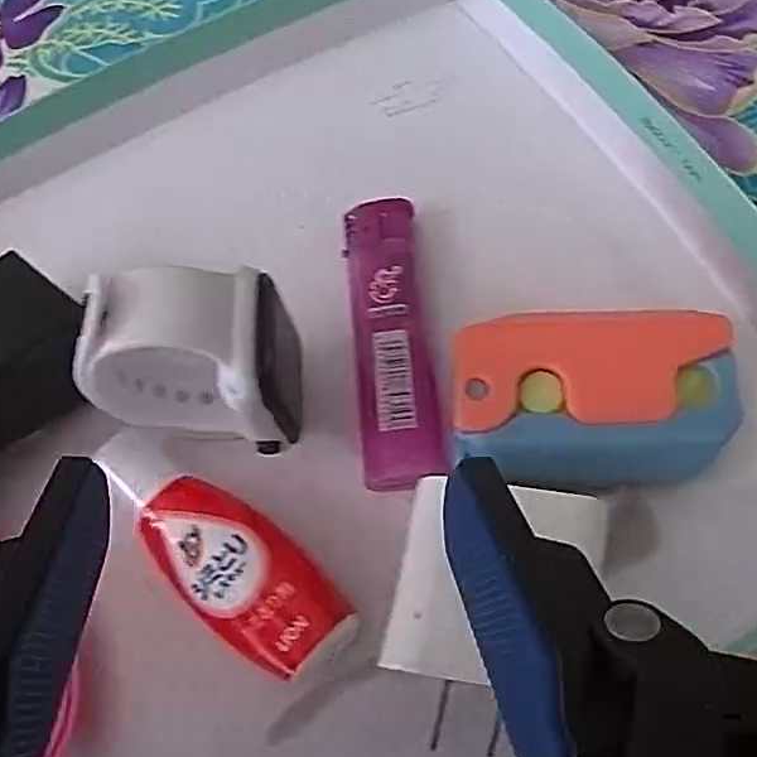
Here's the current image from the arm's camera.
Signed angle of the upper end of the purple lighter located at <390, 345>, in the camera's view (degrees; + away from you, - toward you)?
28
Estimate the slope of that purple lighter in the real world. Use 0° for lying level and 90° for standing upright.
1°
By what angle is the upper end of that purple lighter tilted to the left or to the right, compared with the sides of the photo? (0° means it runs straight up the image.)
to the left by 6°
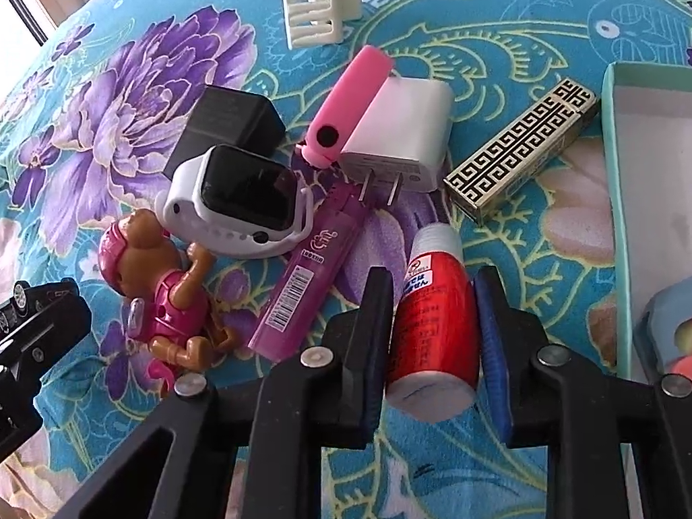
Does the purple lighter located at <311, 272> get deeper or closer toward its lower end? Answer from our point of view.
closer
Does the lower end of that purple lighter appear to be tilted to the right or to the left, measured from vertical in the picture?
to the left
